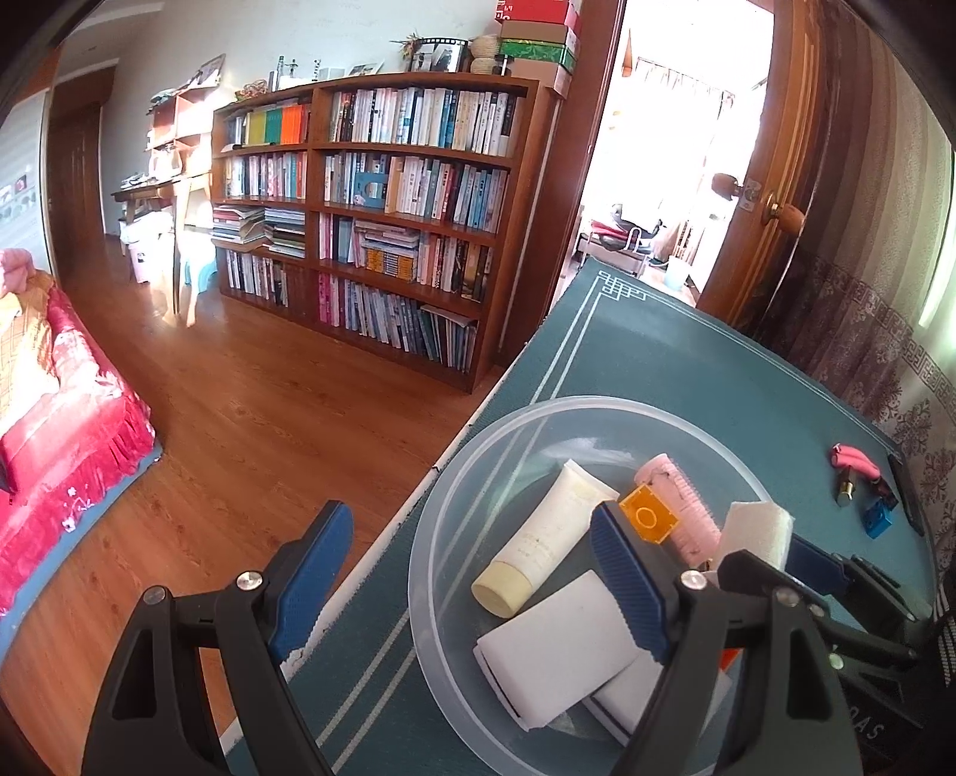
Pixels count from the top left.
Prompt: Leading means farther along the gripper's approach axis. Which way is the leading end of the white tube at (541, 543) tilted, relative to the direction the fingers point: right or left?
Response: Right

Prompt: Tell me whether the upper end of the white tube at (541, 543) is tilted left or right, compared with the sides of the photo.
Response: Right

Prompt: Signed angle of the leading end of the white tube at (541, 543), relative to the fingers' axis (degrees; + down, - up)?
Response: -17

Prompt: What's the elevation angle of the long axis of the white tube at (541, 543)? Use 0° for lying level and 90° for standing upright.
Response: 6°

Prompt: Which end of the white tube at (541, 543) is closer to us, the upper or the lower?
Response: Lower

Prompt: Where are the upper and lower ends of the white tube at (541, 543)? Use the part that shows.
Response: (589, 472) and (488, 610)

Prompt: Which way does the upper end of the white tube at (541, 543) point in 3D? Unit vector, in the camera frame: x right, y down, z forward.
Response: (0.58, -0.38, 0.72)

